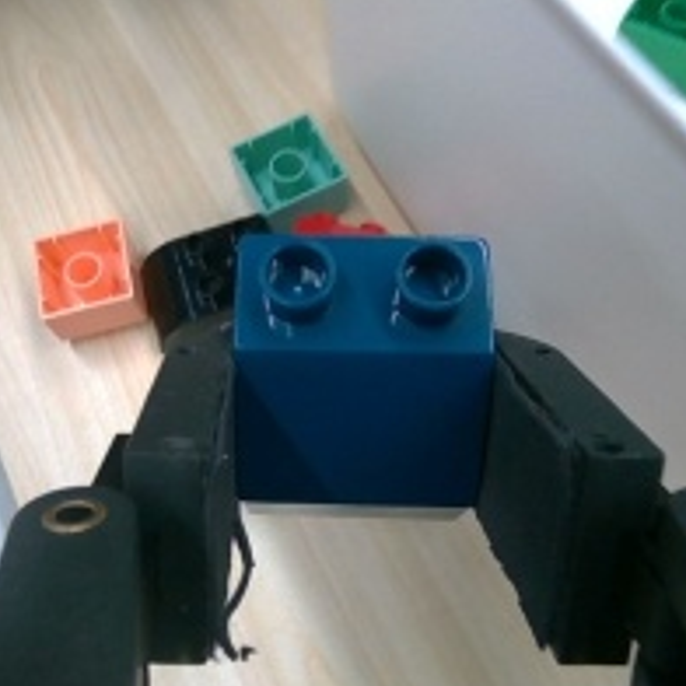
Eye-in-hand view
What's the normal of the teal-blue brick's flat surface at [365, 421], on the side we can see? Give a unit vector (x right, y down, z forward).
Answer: (0.01, 0.37, -0.93)
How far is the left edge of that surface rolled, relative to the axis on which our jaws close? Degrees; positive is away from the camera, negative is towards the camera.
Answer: 4
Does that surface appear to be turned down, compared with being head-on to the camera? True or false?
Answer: true
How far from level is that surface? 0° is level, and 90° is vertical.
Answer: 44°
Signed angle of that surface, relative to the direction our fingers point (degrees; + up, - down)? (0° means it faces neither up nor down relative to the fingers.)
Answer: -4
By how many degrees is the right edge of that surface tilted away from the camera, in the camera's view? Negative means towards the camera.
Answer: 2
